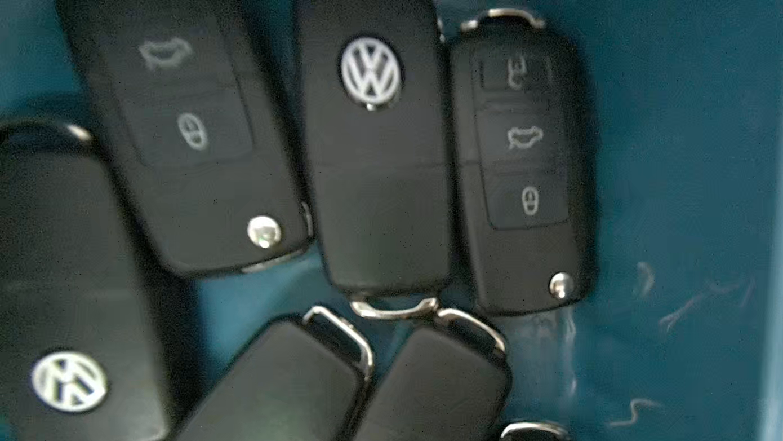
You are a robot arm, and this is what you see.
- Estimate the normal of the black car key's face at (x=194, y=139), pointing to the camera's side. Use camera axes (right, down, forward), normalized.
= x=-0.13, y=-0.06, z=-0.99
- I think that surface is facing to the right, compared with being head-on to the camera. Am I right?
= no
